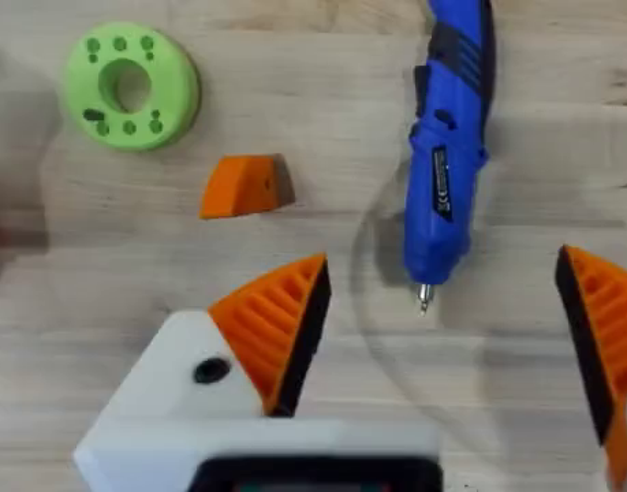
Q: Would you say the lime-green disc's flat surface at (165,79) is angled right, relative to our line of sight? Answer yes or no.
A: No
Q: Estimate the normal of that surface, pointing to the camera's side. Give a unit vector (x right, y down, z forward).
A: x=-0.23, y=0.13, z=-0.96
